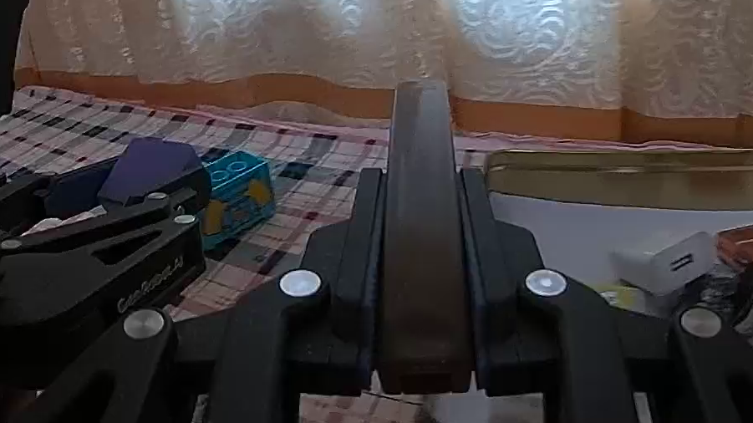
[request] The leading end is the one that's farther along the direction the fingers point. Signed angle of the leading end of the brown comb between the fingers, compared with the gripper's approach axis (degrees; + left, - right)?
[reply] -1
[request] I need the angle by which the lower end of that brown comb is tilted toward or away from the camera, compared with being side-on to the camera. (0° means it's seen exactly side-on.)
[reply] 47° toward the camera
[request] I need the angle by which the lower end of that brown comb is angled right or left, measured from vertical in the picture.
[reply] 0°
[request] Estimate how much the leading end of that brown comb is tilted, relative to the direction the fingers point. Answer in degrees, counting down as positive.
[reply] -13
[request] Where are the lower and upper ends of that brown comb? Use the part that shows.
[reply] column 423, row 394 and column 423, row 79
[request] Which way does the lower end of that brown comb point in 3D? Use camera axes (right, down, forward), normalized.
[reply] x=-0.07, y=0.71, z=-0.70
